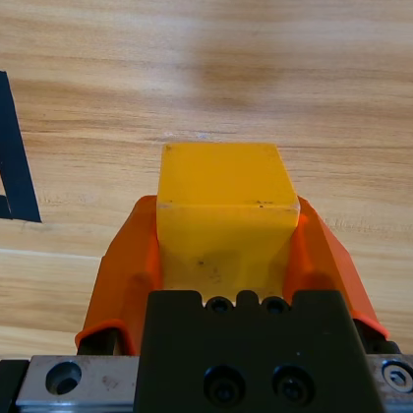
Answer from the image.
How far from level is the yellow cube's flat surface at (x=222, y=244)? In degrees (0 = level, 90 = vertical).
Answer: 5°.
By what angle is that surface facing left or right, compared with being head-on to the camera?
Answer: 5° right.
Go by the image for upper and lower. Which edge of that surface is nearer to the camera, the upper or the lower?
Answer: Upper.
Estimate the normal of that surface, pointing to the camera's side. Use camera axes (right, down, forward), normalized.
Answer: (0.03, 0.59, -0.81)
